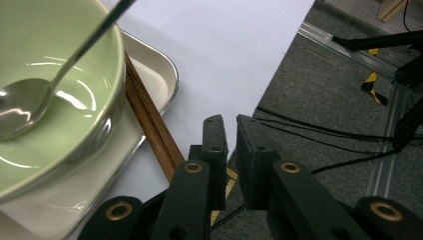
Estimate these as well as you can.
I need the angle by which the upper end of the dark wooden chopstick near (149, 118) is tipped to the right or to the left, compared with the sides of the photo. 26° to the left
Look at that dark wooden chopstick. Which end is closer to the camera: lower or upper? The lower end
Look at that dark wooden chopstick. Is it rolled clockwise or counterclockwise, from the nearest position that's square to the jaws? Counterclockwise
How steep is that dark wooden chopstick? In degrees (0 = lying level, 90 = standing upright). 2°
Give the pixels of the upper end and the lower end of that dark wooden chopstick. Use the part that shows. (119, 56) and (178, 176)
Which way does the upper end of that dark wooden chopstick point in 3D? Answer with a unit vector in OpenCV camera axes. (-0.48, -0.84, 0.24)
